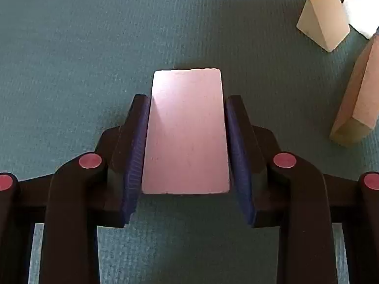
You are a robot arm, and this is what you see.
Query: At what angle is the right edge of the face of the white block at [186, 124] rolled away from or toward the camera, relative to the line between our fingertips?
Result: toward by 8 deg
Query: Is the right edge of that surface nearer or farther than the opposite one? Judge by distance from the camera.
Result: nearer
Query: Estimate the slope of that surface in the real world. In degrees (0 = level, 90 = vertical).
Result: 10 deg
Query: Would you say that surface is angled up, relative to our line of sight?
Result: yes
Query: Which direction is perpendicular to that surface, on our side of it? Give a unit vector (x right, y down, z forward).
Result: [-0.12, -0.42, -0.90]
